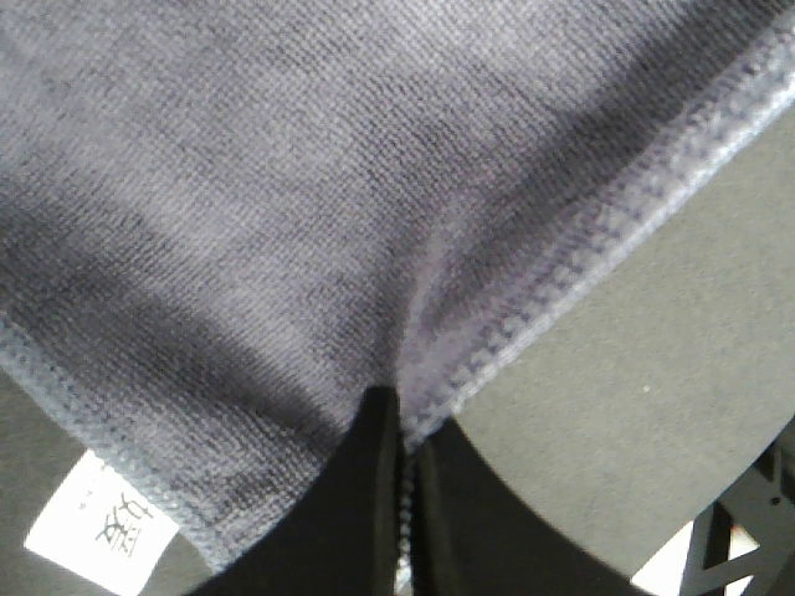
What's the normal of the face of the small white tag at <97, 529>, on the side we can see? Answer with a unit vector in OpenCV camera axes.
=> [0.18, 0.51, -0.84]
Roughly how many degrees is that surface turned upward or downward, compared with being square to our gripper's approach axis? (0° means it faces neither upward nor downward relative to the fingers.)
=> Downward by 8°.
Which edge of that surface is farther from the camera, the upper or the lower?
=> The lower edge.
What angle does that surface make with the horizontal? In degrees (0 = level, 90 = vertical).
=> 3°.
